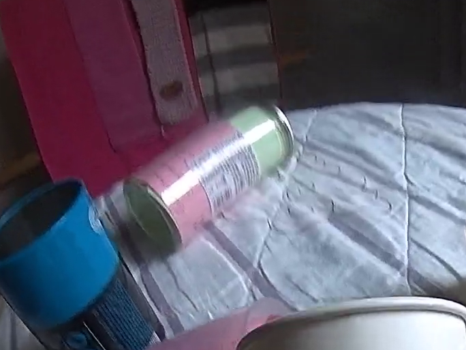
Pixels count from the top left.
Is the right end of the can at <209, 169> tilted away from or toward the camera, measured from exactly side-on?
Away.
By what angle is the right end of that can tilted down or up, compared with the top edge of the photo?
Up by 36°.
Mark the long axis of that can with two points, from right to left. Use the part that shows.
<286, 118> and <136, 225>
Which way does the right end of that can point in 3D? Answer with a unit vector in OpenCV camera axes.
[0.71, -0.51, 0.49]
